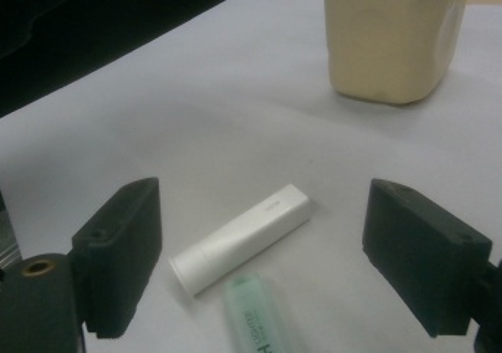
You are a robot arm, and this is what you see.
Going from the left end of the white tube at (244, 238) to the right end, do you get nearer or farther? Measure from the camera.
farther
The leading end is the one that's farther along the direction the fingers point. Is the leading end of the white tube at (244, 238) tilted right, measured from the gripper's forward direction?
yes
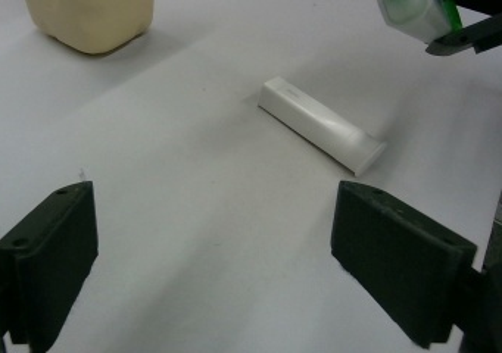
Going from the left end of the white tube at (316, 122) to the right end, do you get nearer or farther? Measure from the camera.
nearer
